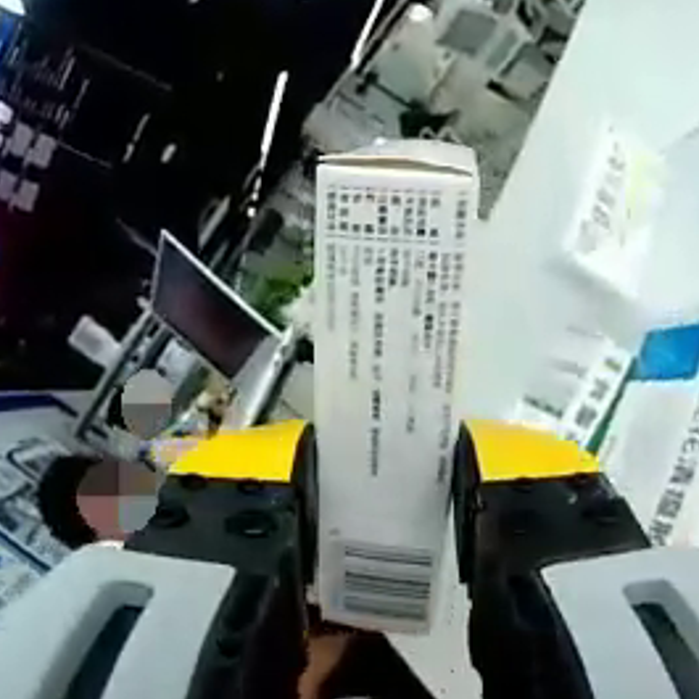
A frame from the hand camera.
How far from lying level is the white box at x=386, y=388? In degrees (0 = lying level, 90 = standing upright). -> 31 degrees.
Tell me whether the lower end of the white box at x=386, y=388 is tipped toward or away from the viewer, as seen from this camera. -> Away from the viewer.
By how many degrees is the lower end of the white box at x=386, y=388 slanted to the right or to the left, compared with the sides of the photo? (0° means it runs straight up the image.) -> 2 degrees to the left.
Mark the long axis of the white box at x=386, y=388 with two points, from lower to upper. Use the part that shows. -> x=376, y=630 and x=393, y=140
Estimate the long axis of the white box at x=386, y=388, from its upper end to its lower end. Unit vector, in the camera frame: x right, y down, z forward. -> [-0.02, 0.94, 0.35]
